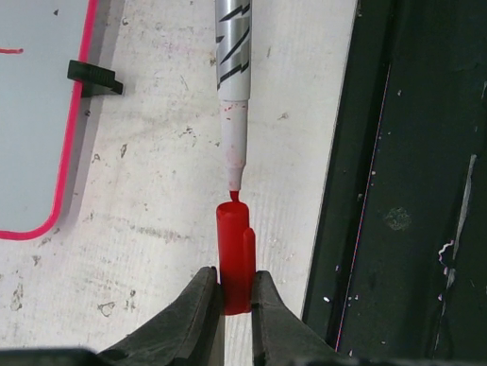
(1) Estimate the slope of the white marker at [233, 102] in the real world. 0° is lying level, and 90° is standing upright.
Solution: 32°.
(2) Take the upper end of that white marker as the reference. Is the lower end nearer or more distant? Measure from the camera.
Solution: More distant.
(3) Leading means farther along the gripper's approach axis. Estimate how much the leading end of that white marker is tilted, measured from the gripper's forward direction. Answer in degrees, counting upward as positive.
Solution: 69
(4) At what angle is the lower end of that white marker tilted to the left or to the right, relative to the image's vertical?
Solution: 1° right.
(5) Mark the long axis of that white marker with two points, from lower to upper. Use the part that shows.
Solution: [234, 192] and [232, 0]
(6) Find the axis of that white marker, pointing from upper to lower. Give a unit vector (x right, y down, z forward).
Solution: [0.00, 0.92, 0.39]
